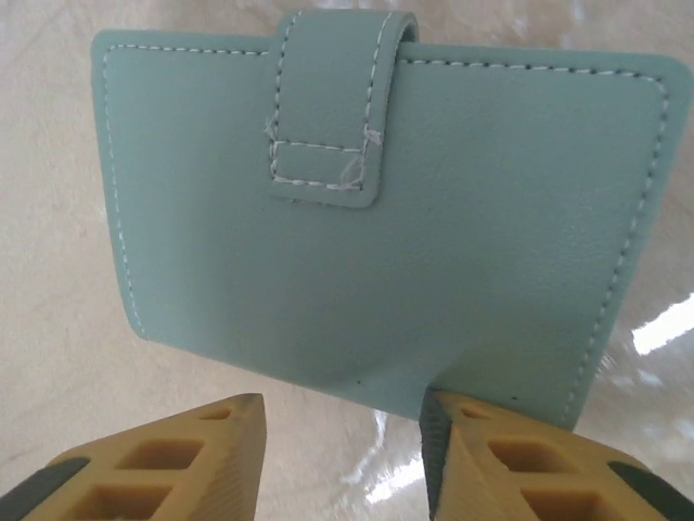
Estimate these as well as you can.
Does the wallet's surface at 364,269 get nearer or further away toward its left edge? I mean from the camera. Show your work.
Normal (right, down, forward): [-0.34, 0.36, -0.87]
Result: Further away
